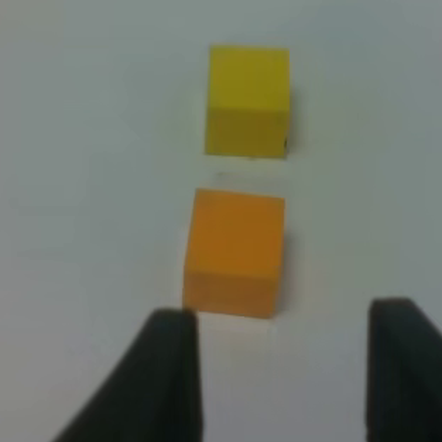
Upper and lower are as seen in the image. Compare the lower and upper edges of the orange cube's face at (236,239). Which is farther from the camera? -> upper
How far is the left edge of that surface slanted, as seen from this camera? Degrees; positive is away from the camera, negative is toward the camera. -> -5
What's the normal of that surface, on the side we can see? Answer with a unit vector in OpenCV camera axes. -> [0.05, -0.51, -0.86]
